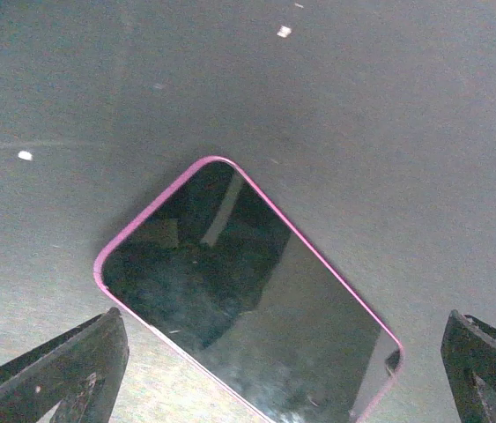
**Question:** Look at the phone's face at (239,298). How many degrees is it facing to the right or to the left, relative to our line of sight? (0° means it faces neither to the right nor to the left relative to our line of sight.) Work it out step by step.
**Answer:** Normal (right, down, forward): (0.26, 0.04, -0.96)
Result: 15 degrees right

